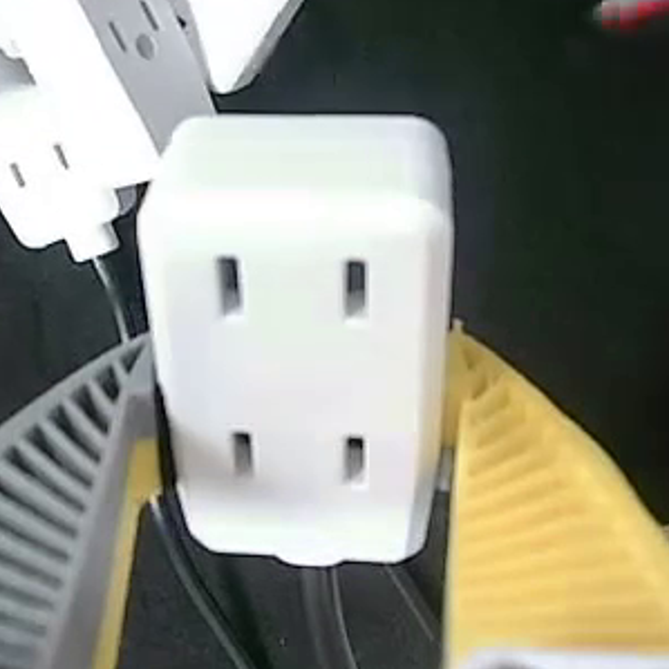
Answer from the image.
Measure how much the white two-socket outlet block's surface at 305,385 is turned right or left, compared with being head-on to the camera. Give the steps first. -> Normal (right, down, forward): (-0.03, 0.62, -0.78)
Result: 4° left
